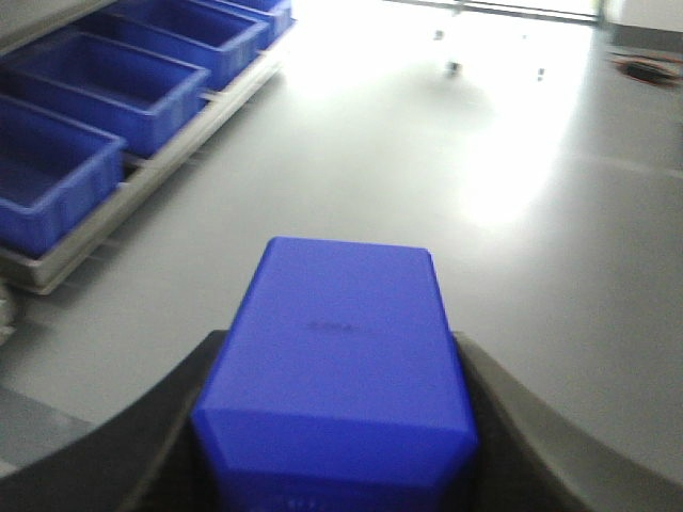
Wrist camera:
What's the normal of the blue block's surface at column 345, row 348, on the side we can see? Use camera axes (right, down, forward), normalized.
(0.07, -0.86, -0.51)

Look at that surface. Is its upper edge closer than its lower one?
No.

